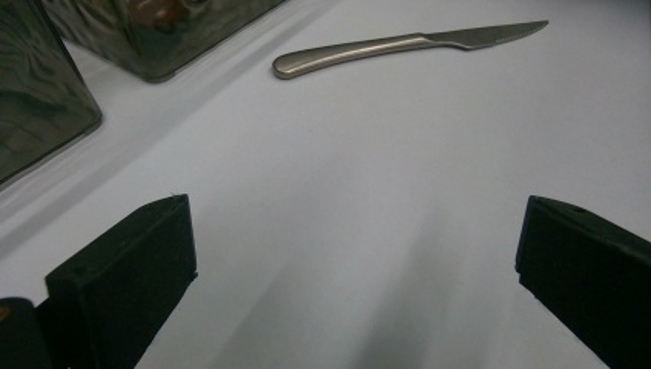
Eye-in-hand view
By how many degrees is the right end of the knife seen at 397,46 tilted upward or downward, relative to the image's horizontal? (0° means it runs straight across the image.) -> 7° upward
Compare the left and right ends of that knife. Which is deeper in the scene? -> the right end
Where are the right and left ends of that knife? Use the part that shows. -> 546,27 and 272,62
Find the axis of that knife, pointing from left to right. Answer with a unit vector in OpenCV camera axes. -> (0.94, -0.22, 0.26)
